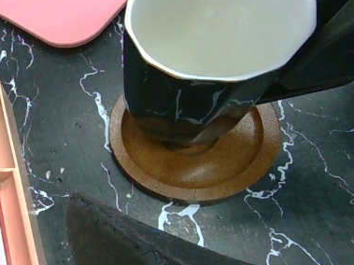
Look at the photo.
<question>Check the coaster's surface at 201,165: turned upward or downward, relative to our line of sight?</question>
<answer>Upward</answer>
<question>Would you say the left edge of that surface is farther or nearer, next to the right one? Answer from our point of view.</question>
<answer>Nearer</answer>
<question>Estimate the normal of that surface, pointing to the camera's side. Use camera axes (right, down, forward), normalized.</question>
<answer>x=0.10, y=-0.37, z=-0.92</answer>
